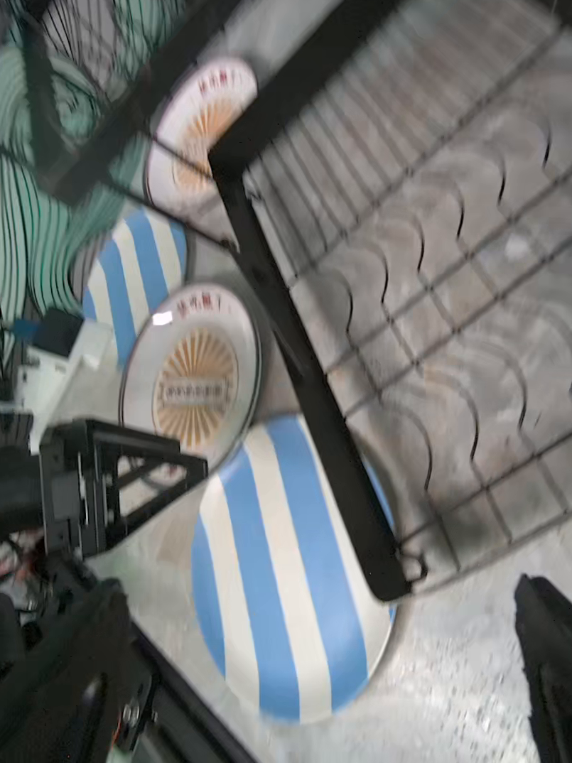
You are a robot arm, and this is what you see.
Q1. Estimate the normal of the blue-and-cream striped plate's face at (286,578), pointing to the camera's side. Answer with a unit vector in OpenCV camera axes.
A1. [-0.62, -0.18, -0.76]

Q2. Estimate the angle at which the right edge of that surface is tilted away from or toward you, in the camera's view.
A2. 39 degrees toward me.

